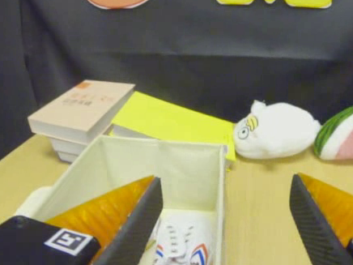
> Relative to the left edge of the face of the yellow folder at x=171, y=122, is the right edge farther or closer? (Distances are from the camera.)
farther
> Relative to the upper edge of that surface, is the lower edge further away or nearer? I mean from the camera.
nearer
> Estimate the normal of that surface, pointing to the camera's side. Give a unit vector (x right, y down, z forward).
[0.26, -0.77, -0.59]
